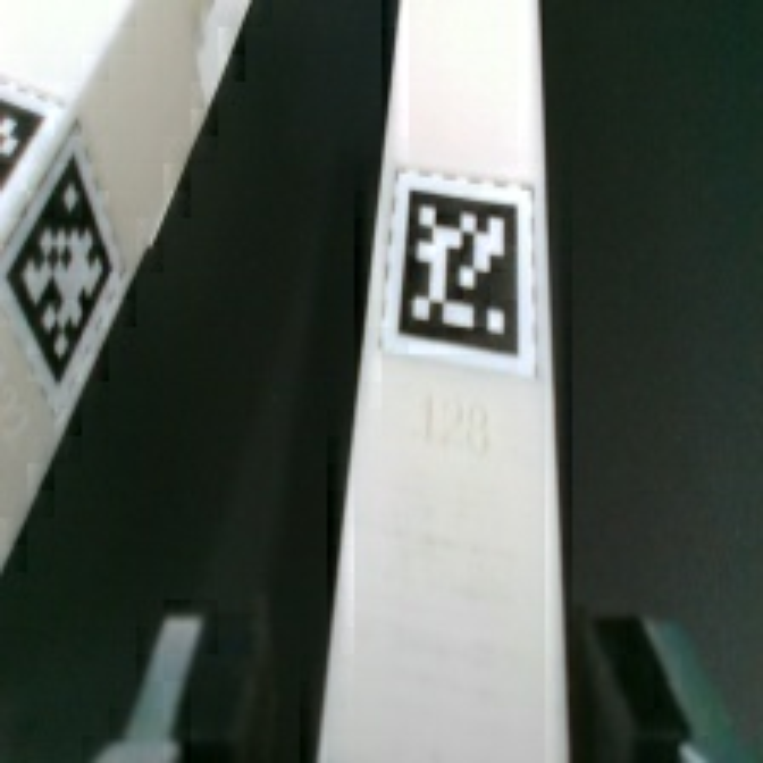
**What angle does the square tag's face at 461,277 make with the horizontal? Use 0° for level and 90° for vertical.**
1°

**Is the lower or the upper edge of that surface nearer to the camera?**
The lower edge

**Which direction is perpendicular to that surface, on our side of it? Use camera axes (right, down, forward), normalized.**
[0.00, -0.60, -0.80]

